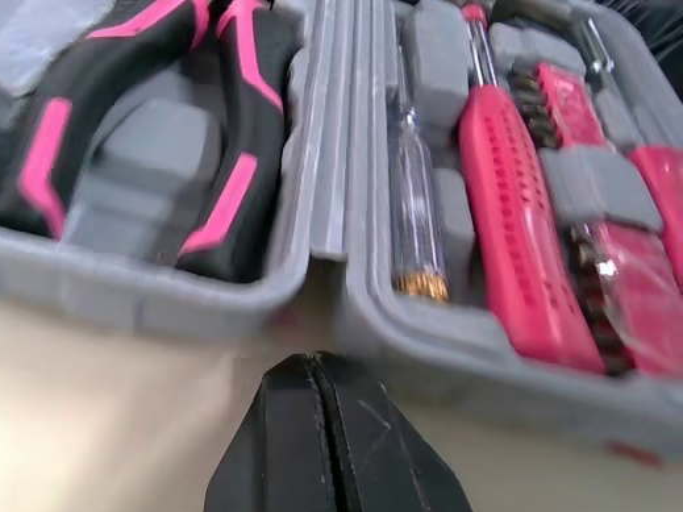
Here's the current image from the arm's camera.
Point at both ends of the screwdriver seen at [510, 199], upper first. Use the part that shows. [465, 6] and [550, 381]
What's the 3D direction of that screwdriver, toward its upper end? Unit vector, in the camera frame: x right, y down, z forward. [0.04, -0.73, 0.68]
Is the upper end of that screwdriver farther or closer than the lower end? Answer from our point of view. farther
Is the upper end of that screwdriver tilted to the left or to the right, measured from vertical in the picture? to the left
